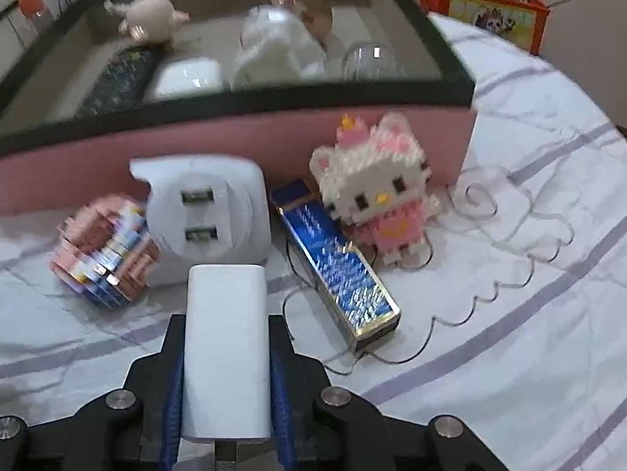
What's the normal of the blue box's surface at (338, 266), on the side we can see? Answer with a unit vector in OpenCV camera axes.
[-0.05, -0.56, -0.83]
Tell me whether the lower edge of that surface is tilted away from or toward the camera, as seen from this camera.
Toward
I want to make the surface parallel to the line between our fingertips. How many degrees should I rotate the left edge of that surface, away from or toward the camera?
Turn it 14 deg toward the camera
